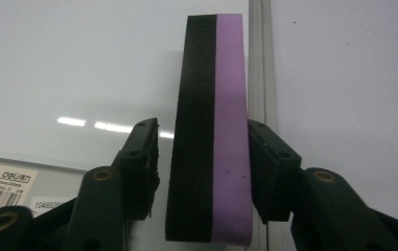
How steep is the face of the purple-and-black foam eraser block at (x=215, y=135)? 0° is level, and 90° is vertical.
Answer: 1°.
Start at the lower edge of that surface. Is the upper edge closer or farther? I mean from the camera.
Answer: Farther.
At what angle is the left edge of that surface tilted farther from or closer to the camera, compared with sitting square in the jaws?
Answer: Farther by 3°.
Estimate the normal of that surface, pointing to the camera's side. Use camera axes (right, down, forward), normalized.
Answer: x=0.04, y=-0.44, z=-0.90
